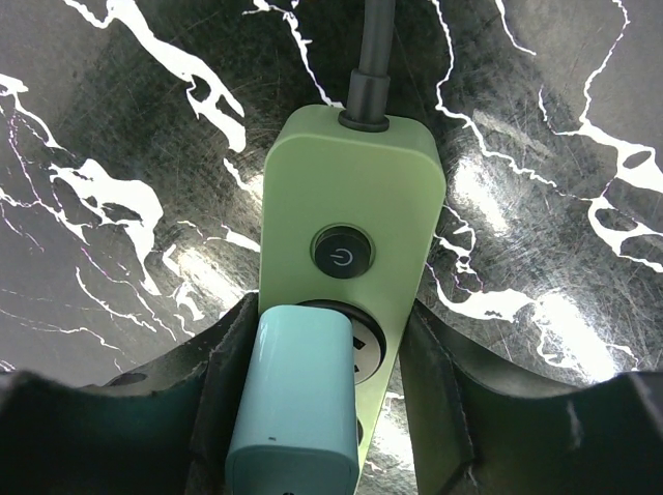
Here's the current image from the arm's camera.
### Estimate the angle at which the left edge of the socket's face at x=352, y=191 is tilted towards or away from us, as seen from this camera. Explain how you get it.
Normal (right, down, forward): x=-0.09, y=0.51, z=-0.86
Result: away from us by 3°

